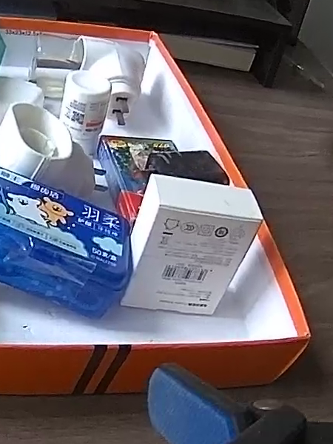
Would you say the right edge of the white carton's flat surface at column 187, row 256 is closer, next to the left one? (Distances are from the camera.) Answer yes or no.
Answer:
No.
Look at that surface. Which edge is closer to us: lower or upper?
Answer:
The upper edge.
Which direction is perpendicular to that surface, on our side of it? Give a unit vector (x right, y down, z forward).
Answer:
[0.15, 0.66, -0.74]
